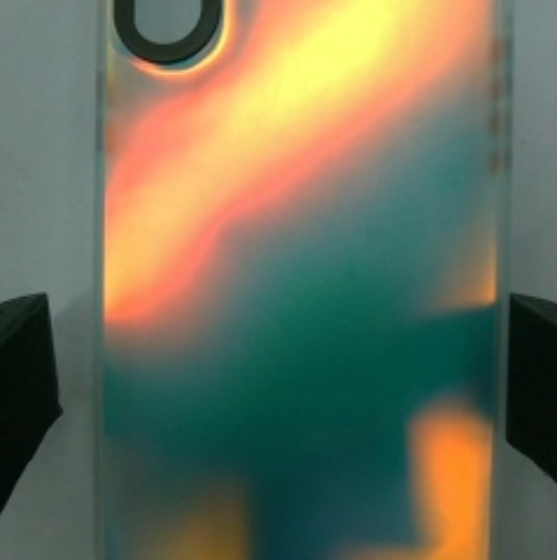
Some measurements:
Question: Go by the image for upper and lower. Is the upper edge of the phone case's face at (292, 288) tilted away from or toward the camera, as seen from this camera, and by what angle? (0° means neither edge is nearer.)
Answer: 1 deg toward.

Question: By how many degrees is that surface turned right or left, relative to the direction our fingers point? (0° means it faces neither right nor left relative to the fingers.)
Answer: 3 deg left.

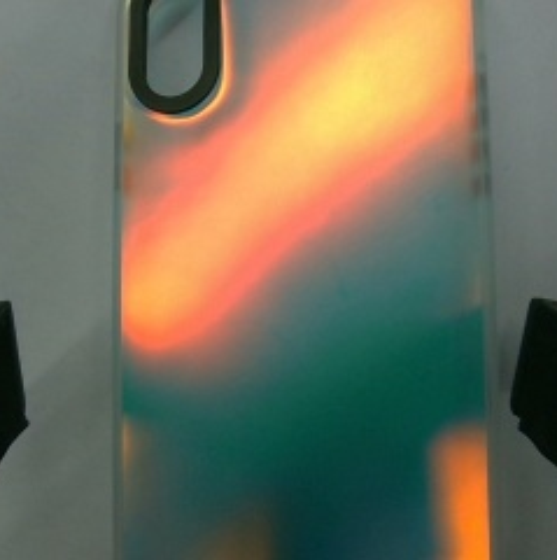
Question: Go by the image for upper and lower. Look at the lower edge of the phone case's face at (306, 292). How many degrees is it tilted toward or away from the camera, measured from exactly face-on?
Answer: 3 deg toward.

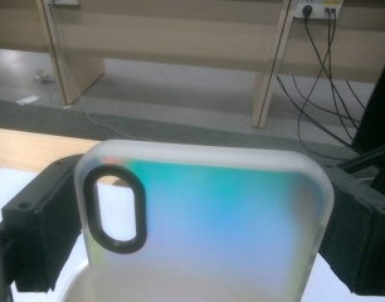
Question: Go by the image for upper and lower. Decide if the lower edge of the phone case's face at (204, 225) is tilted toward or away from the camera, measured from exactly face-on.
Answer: Away.

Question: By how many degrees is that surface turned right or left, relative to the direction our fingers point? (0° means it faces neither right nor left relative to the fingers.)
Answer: 5 deg left.

